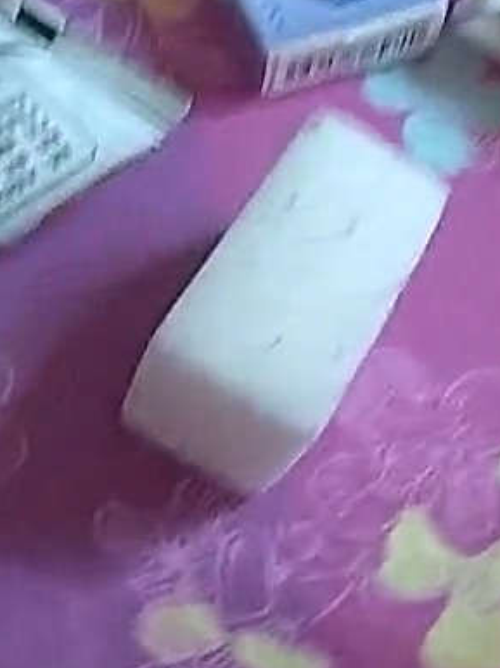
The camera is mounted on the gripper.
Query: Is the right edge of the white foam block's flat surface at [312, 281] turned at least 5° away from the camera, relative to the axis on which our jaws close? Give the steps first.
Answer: Normal (right, down, forward): [0.27, -0.38, -0.89]
Line between the fingertips: [1.00, 0.00, 0.01]
Result: Yep.
